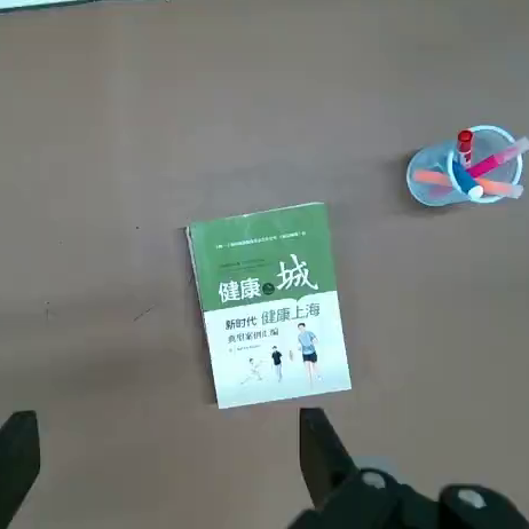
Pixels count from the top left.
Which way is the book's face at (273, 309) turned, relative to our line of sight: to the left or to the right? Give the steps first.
Normal (right, down, forward): (0.17, 0.07, -0.98)
Result: Right.

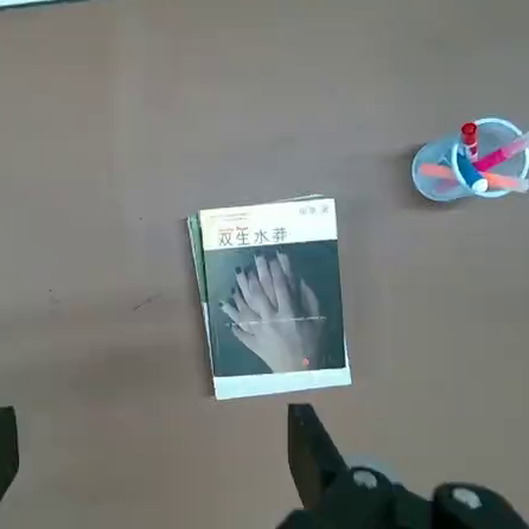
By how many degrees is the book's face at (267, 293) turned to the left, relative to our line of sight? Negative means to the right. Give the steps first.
Normal (right, down, forward): (0.11, 0.13, -0.99)
Result: -7

